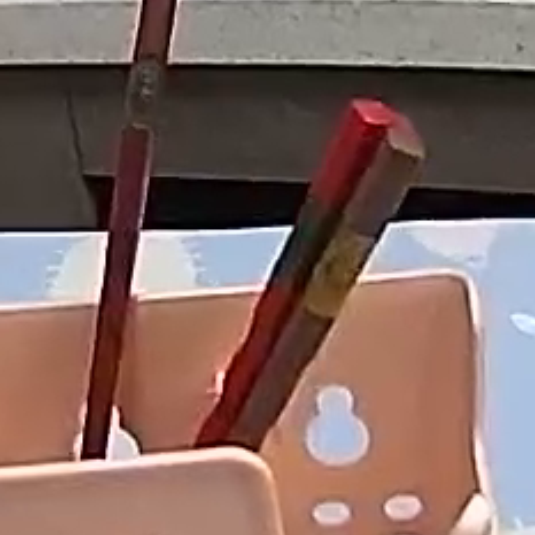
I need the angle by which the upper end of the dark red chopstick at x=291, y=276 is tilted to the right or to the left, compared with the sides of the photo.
26 degrees right
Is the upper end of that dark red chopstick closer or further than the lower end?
closer
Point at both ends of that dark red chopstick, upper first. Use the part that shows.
x=376, y=102 and x=205, y=451
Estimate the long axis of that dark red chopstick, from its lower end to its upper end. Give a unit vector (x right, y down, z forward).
[0.35, -0.74, -0.58]
